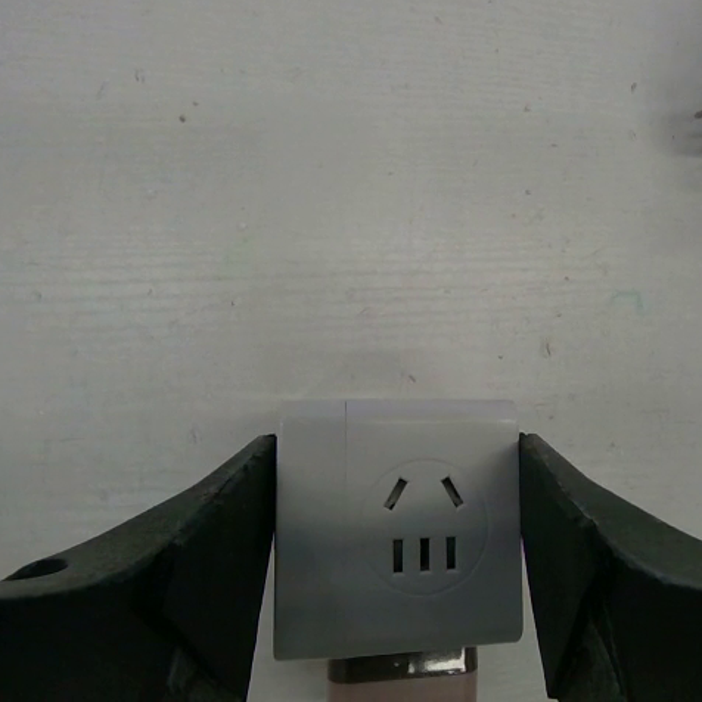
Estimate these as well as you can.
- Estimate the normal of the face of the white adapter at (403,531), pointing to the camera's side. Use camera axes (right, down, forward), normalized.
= (0.06, -0.11, -0.99)
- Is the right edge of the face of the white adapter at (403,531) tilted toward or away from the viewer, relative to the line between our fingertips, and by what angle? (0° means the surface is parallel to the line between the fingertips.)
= 11 degrees away from the viewer.
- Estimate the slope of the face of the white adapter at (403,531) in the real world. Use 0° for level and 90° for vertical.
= 4 degrees.
